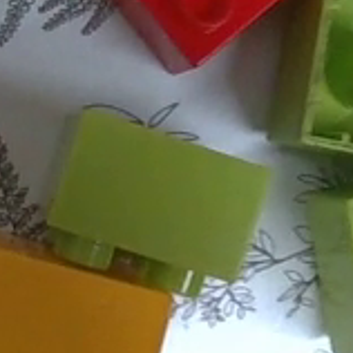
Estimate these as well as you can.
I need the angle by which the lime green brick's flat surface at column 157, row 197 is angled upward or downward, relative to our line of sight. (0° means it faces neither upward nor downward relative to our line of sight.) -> 5 deg down
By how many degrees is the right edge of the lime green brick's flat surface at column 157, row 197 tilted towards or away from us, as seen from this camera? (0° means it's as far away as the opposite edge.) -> 10 deg away
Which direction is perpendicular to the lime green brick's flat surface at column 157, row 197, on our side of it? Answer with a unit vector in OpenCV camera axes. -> x=0.19, y=0.07, z=-0.98
